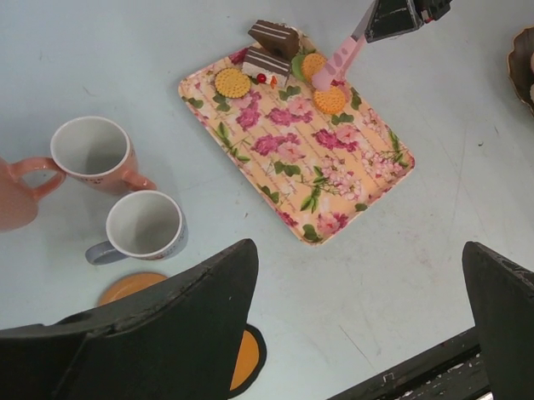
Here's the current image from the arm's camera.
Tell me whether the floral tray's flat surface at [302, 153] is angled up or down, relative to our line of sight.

Up.

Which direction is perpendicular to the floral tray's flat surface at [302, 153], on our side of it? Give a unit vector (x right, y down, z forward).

[0.01, -0.31, -0.95]

